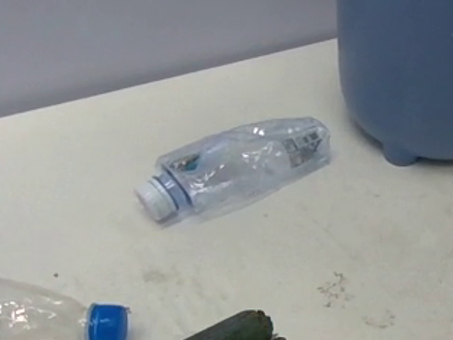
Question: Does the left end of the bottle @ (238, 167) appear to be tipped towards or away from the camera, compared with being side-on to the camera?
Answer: Towards

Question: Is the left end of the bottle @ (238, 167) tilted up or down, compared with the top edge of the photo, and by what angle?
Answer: Down by 20°

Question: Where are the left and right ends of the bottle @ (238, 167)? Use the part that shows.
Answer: (140, 203) and (328, 134)

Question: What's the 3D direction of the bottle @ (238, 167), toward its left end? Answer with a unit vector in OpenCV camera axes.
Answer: (-0.88, 0.36, -0.31)

